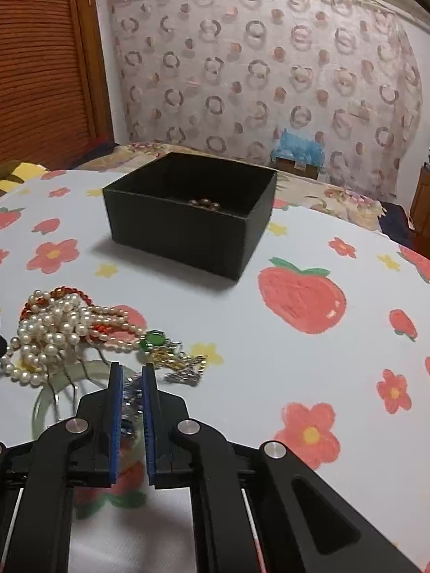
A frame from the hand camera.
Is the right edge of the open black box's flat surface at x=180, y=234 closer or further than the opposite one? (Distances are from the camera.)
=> closer
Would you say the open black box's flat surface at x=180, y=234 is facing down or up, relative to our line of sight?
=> down
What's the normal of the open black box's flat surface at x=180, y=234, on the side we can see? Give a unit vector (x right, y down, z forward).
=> x=-0.39, y=0.61, z=-0.69
